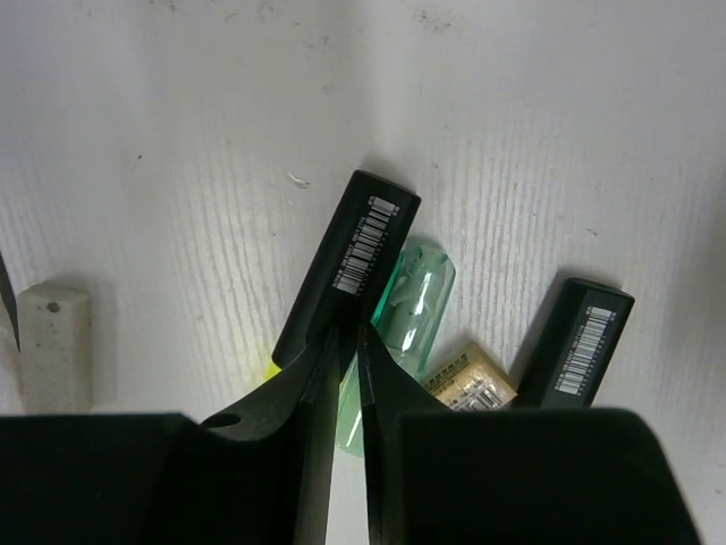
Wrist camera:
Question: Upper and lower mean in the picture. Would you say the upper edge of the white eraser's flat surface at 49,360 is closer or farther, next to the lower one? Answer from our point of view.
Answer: Closer.

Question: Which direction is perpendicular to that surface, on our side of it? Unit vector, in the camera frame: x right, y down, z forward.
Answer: (-0.03, 0.32, -0.95)

